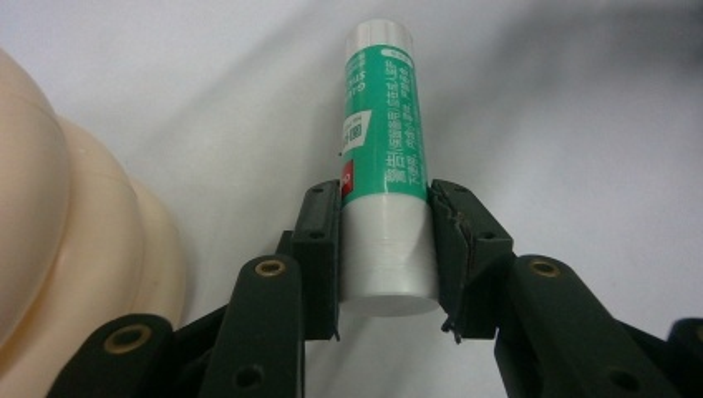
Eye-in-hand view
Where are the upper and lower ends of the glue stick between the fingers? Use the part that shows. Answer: (381, 20) and (389, 316)
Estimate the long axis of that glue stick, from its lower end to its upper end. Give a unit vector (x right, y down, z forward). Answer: x=0.02, y=-0.90, z=0.44
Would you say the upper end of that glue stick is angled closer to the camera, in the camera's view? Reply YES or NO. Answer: NO
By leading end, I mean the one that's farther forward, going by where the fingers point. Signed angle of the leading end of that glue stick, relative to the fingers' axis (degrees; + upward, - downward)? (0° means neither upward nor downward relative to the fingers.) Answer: 46
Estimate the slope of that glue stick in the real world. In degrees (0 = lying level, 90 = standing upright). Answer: 1°
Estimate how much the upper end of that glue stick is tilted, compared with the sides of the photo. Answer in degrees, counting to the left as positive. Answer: 2
